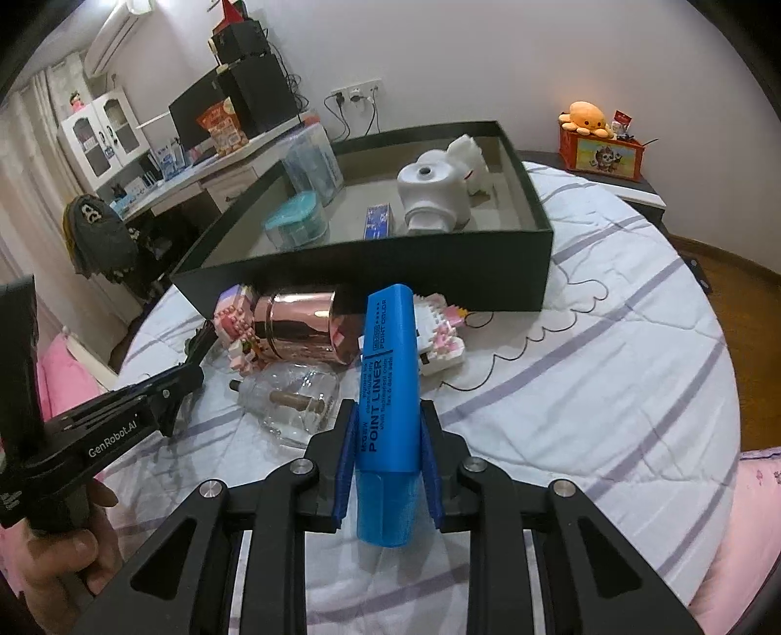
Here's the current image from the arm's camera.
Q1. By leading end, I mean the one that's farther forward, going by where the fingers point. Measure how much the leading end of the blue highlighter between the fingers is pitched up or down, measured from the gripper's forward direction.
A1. Up by 52 deg

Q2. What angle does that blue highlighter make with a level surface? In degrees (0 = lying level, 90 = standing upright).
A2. 14 deg

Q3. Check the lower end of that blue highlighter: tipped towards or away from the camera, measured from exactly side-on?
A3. Towards

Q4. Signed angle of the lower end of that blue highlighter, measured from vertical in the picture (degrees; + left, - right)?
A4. 1

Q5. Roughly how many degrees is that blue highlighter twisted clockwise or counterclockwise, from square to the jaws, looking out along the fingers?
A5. Clockwise by 2 deg

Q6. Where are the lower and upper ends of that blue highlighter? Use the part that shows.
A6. x=385, y=546 and x=392, y=284

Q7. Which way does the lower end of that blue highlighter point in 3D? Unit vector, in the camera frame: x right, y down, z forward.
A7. x=-0.02, y=0.90, z=-0.44

